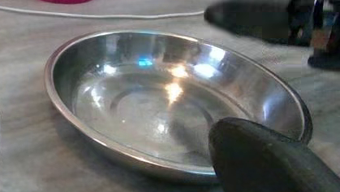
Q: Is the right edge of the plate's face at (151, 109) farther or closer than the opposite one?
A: Farther
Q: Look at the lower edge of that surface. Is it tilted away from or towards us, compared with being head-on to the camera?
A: Towards us
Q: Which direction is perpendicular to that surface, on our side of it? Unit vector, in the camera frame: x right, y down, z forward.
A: [0.22, -0.80, -0.56]
